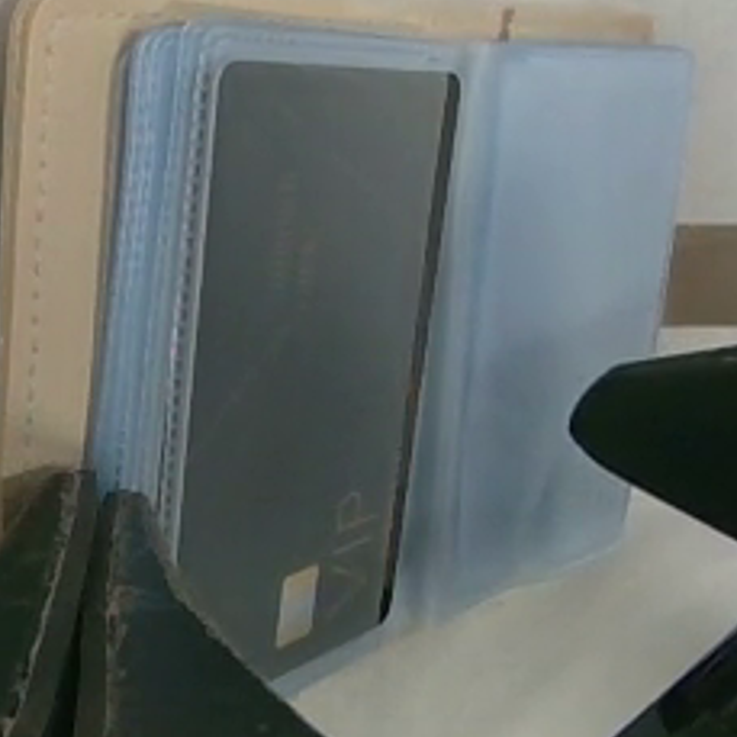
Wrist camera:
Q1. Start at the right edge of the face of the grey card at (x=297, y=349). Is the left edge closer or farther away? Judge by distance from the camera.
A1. Closer.

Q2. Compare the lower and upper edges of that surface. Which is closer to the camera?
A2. Upper.

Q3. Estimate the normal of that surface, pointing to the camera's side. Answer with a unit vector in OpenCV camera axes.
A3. x=0.79, y=0.22, z=-0.57

